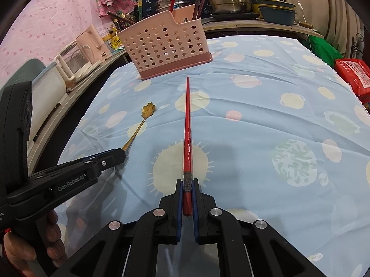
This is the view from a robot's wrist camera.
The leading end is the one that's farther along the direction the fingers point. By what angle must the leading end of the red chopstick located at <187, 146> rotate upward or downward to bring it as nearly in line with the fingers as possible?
turn it downward by 37 deg
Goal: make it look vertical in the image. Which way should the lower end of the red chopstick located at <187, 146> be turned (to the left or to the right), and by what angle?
0 deg
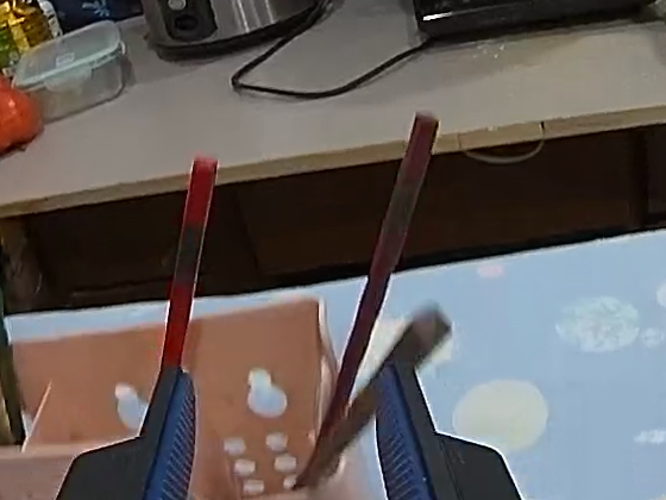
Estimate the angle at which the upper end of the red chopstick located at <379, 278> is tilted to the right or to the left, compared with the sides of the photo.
to the right by 18 deg
